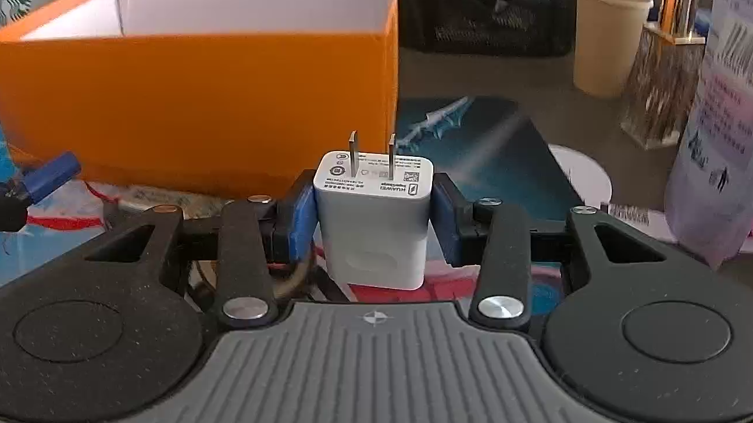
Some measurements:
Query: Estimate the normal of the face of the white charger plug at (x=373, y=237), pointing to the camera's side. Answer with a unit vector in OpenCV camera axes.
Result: x=-0.15, y=0.65, z=-0.74
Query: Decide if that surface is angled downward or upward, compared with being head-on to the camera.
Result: downward
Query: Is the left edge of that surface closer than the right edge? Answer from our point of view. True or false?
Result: false
